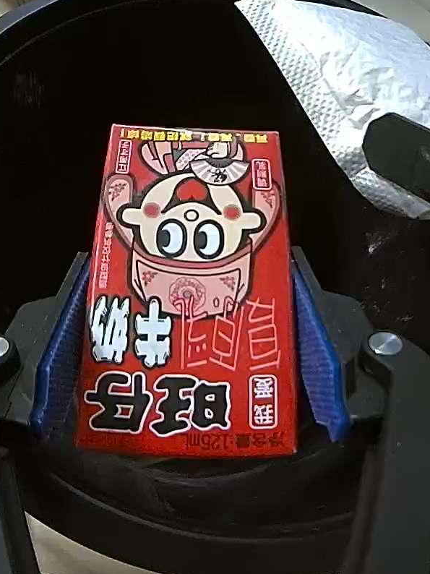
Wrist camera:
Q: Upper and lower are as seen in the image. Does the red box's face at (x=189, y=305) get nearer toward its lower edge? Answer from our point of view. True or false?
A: true
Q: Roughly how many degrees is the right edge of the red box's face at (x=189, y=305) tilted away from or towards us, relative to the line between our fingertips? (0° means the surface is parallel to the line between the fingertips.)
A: 0 deg
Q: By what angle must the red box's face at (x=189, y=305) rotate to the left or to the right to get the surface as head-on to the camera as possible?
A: turn it left by 1 deg
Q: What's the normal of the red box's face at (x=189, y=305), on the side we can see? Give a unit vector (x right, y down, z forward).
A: x=0.07, y=-0.26, z=-0.96
